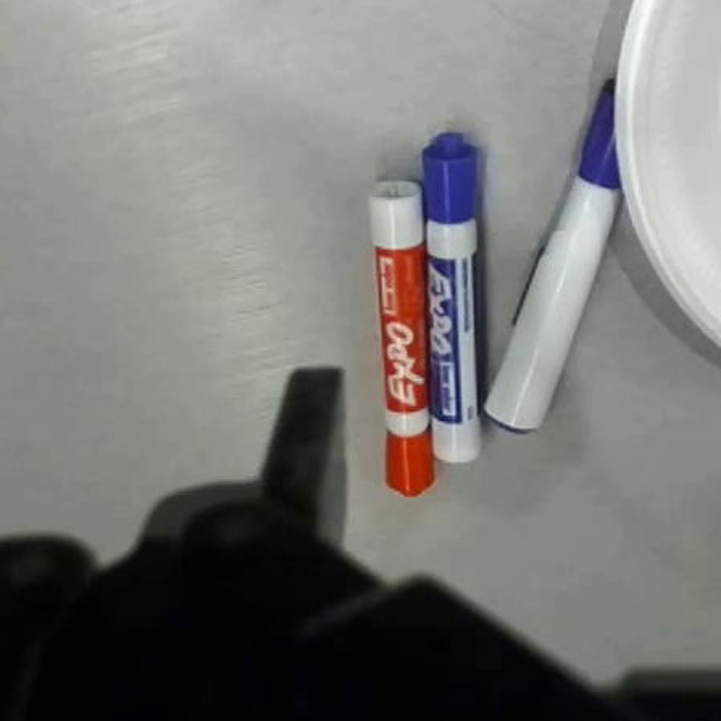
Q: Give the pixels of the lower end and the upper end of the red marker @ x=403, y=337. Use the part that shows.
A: x=409, y=496 and x=396, y=180
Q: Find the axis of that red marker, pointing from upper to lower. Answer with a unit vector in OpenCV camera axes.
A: (0.05, 0.86, 0.51)
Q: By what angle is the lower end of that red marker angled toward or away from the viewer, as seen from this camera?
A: Away from the viewer by 30 deg
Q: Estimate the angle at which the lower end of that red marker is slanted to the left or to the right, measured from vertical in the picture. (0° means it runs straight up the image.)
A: To the right by 2 deg
